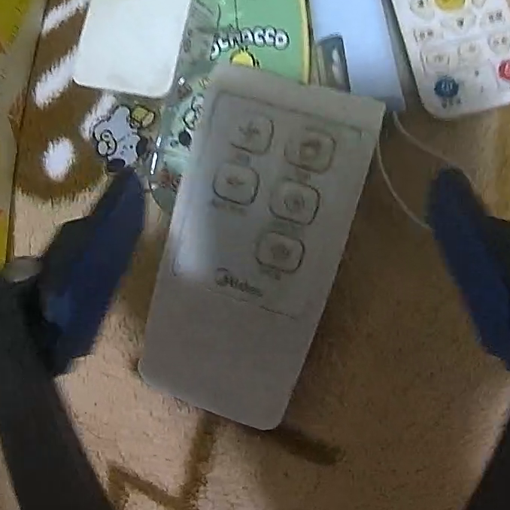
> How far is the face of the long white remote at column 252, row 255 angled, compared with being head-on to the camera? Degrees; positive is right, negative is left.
-15
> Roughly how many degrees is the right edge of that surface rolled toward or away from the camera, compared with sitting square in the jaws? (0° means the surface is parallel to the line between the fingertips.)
Toward by 10°
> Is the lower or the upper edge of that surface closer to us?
Upper
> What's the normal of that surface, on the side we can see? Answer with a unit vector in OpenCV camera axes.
(-0.25, 0.26, -0.93)
